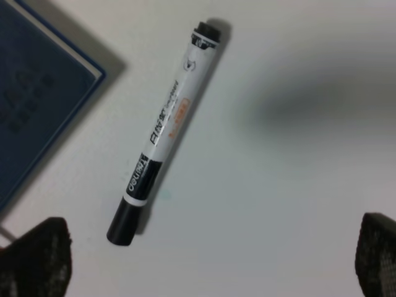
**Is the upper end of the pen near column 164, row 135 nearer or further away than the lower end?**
nearer

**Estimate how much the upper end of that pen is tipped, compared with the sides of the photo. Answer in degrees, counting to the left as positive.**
-24

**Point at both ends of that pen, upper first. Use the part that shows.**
column 212, row 26 and column 114, row 244

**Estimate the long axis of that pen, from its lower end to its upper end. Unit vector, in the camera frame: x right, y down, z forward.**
x=0.42, y=-0.85, z=-0.33

